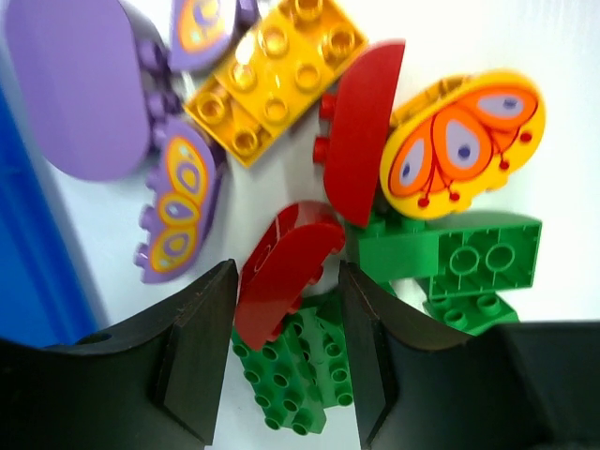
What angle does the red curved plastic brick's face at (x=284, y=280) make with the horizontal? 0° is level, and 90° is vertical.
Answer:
5 deg
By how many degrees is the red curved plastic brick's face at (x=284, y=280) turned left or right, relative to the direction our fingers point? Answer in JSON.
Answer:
{"direction": "right", "degrees": 1}
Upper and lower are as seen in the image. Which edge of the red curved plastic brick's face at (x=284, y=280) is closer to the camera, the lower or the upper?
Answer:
upper
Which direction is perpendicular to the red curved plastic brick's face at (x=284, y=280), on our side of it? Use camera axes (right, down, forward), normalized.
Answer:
[0.02, 0.40, -0.92]
